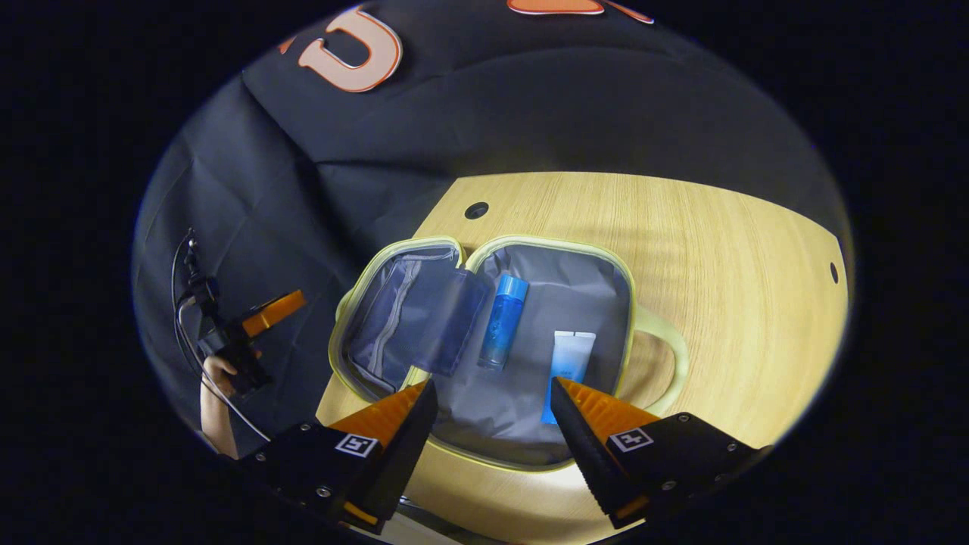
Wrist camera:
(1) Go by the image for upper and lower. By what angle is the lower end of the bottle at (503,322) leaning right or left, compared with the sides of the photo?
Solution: 16 degrees left
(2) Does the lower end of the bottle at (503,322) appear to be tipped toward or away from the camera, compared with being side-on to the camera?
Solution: toward
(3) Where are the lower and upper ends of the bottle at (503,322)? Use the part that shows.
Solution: (489,368) and (516,276)
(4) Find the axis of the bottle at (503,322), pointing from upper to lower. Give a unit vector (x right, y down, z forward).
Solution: x=-0.26, y=0.85, z=-0.46
